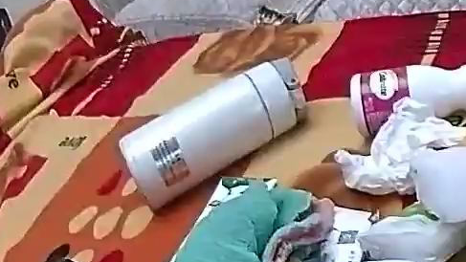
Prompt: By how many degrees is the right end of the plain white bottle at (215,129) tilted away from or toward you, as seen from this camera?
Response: 8 degrees away

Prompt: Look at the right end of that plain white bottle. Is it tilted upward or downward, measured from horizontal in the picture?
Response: Up

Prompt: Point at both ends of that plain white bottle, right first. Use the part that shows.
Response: (300,82) and (132,179)

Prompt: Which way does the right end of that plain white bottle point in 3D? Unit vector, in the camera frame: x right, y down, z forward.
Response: x=0.87, y=-0.46, z=0.16

